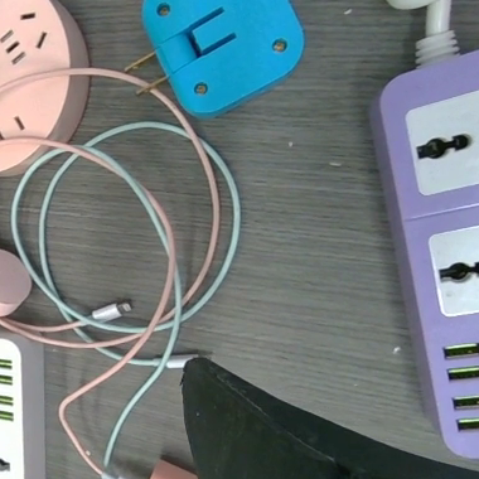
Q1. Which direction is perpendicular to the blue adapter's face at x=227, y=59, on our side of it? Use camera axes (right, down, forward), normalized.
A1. (0.02, 0.03, -1.00)

